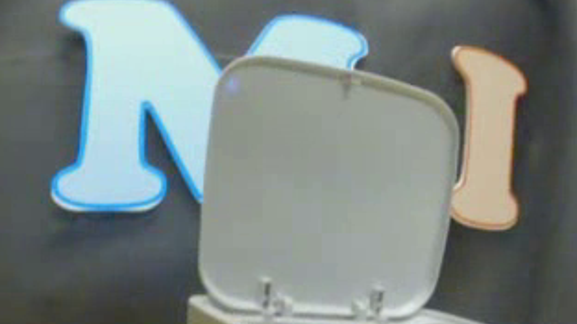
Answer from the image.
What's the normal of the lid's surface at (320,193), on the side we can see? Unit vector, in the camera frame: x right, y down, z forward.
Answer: x=0.39, y=-0.08, z=-0.92
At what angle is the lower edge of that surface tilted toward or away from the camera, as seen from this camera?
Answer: toward the camera by 1°
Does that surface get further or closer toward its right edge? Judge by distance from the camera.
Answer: further
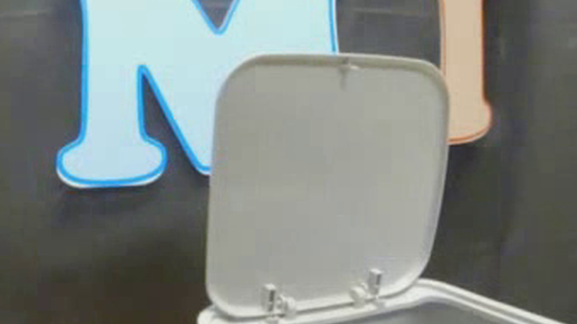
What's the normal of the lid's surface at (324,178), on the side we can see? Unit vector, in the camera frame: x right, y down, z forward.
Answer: x=0.44, y=0.13, z=-0.89
